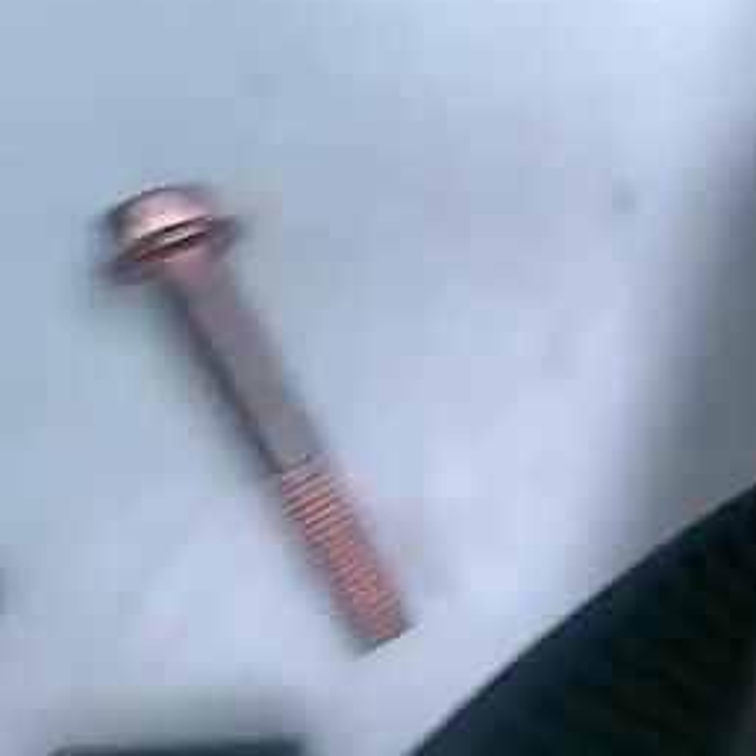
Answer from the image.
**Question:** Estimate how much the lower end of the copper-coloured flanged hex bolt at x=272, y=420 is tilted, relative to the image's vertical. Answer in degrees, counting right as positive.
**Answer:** 29

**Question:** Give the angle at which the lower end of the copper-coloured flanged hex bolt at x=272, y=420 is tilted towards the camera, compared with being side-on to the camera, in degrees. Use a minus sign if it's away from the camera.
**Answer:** 6

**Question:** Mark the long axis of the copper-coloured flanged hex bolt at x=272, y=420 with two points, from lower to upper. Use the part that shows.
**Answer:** x=392, y=638 and x=146, y=191

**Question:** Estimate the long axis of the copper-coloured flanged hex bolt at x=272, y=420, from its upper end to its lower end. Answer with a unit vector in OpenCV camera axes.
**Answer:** [0.45, 0.89, -0.10]

